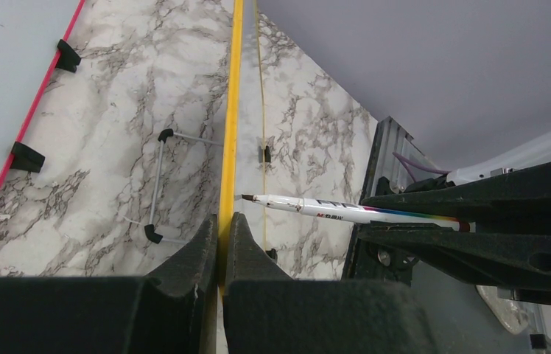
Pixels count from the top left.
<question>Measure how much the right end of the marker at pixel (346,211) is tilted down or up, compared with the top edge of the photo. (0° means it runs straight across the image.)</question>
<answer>6 degrees down</answer>
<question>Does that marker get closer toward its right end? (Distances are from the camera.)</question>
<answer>no</answer>
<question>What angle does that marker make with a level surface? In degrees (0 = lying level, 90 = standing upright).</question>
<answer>27 degrees</answer>
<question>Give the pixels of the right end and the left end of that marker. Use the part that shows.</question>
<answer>(474,225) and (241,199)</answer>
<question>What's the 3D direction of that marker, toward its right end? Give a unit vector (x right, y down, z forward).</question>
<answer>x=0.99, y=0.11, z=0.10</answer>
